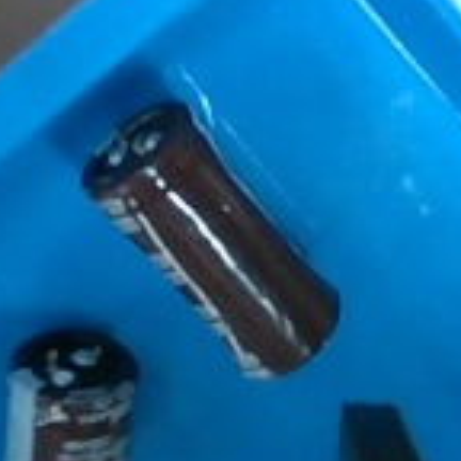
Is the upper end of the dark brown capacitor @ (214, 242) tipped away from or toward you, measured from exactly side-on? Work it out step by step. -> Ends: upper (121, 129); lower (310, 358)
Axis, lower to upper (right, down, forward): (-0.57, -0.69, -0.45)
Result: toward me
